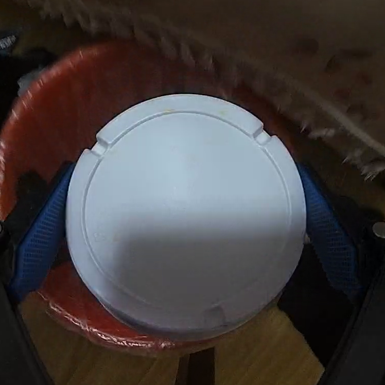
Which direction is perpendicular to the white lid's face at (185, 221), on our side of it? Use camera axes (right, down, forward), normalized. (0.05, -0.28, -0.96)
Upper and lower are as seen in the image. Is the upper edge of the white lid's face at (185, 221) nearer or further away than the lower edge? further away
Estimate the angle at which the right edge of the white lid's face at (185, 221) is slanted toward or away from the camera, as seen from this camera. 2 degrees away
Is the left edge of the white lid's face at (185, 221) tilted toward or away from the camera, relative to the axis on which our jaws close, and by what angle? 1 degree toward
